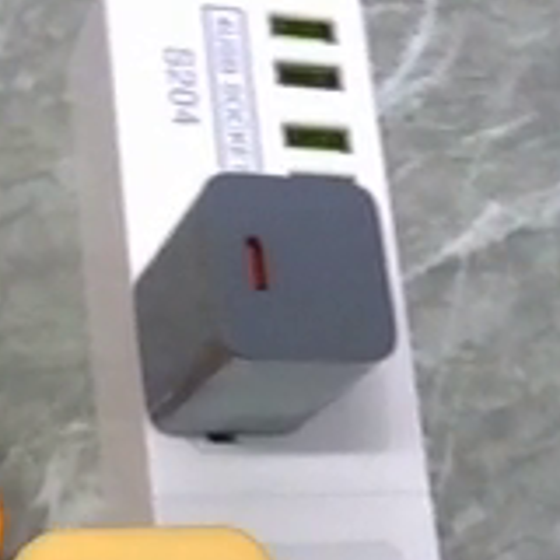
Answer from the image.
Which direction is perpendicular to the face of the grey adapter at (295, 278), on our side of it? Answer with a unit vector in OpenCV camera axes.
x=0.34, y=-0.39, z=-0.86
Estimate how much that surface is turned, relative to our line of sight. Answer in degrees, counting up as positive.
25
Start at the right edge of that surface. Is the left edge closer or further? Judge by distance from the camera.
Closer.
